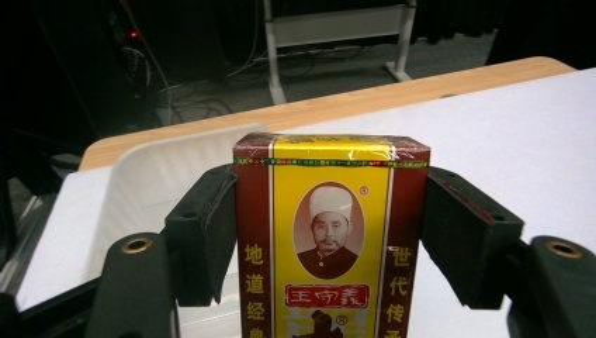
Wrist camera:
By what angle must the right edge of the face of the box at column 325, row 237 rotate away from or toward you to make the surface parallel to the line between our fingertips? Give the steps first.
Normal (right, down, forward): [-0.02, 0.20, -0.98]
Line between the fingertips: [1.00, 0.00, 0.00]
Result: Turn it 1 degree away from me
